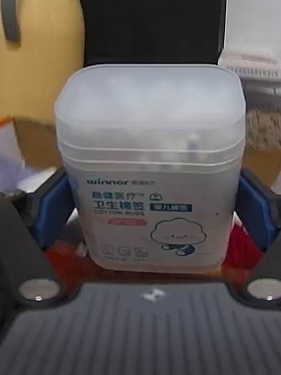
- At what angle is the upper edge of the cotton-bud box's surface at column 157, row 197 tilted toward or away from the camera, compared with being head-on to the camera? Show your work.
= Normal (right, down, forward): x=-0.10, y=0.68, z=-0.73
Result: Toward the camera by 44°
